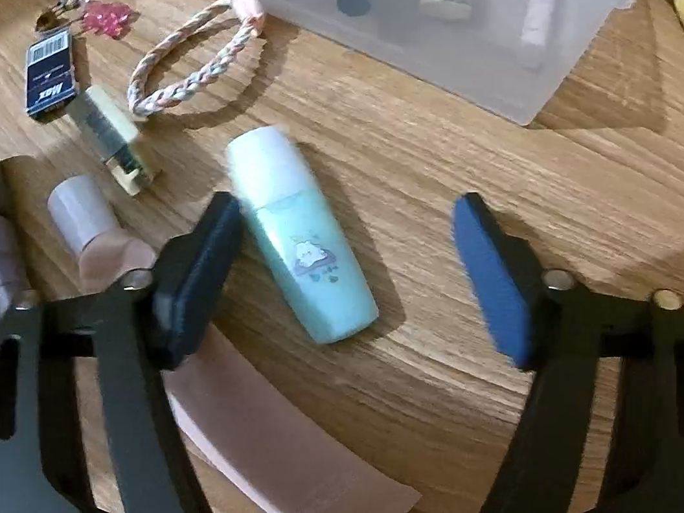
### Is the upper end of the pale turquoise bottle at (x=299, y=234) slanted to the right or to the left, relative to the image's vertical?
To the left.

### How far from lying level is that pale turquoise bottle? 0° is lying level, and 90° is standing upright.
1 degree.

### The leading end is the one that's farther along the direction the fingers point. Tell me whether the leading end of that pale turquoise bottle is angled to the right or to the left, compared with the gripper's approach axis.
To the left.

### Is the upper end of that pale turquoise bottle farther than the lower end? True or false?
True.

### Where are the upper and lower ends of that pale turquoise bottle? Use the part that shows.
(x=250, y=131) and (x=352, y=334)

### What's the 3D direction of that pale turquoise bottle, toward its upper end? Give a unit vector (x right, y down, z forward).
x=-0.46, y=-0.86, z=0.20

